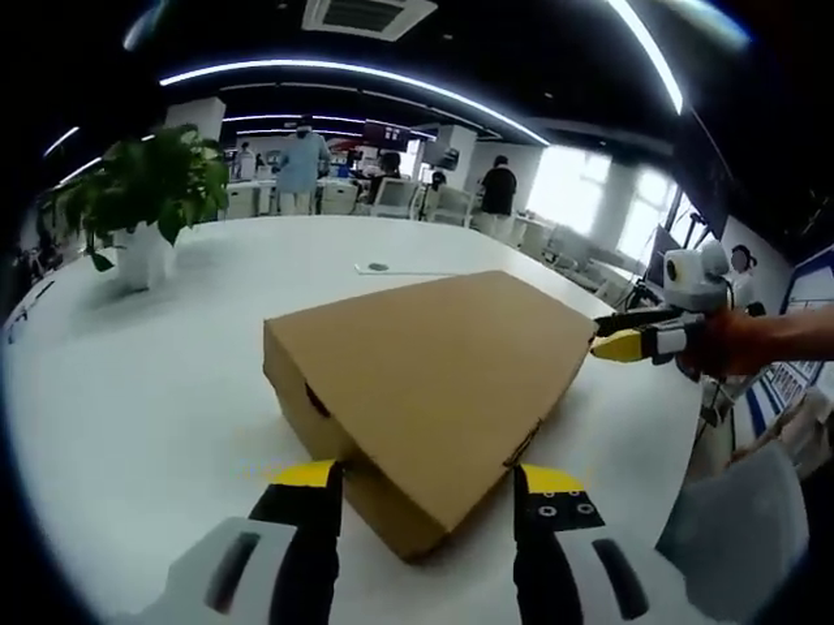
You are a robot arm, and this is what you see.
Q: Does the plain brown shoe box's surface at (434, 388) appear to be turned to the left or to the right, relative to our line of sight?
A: Right.
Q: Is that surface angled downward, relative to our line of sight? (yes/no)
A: No.
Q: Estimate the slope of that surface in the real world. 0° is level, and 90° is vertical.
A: 2°.
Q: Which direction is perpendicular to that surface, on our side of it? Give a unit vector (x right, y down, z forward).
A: [0.19, -0.85, -0.49]
